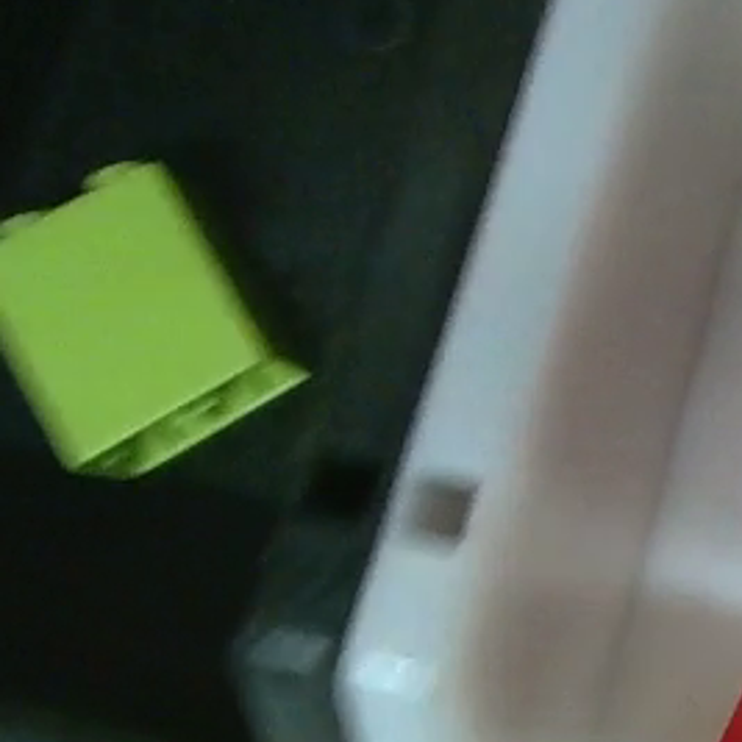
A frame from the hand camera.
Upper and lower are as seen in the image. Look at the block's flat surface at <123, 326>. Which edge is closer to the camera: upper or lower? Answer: Lower.
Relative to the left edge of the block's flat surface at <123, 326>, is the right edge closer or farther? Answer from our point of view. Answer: Closer.
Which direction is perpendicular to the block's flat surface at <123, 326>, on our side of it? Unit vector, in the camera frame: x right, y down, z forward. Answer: [-0.38, -0.22, -0.90]
